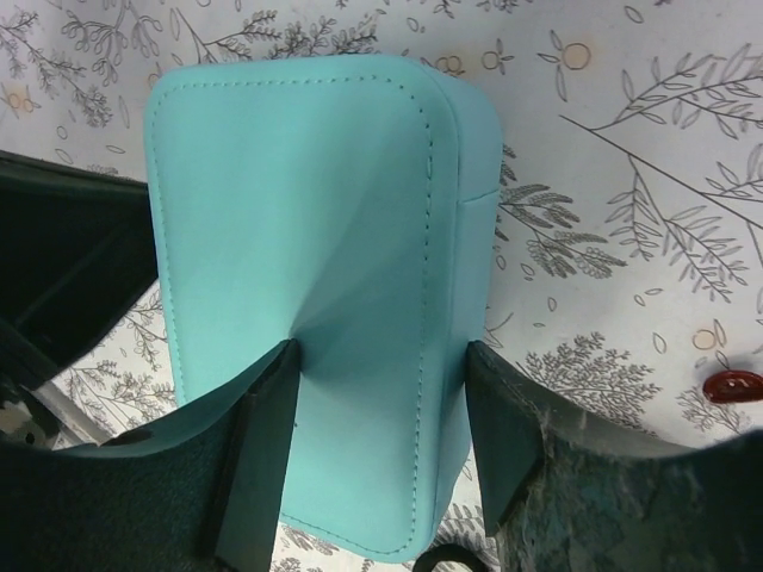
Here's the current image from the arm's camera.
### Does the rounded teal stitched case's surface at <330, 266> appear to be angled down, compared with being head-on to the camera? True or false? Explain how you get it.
Normal (right, down, forward): x=-0.40, y=0.24, z=-0.88
Result: true

